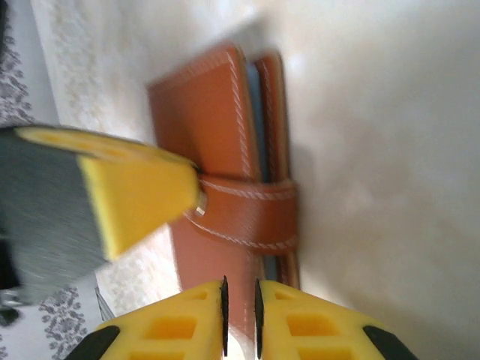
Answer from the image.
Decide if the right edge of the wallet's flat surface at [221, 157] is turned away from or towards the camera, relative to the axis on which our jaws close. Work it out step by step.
Normal (right, down, forward): (-0.80, 0.21, -0.57)
Line between the fingertips: (1.00, 0.00, 0.00)
Result: towards the camera
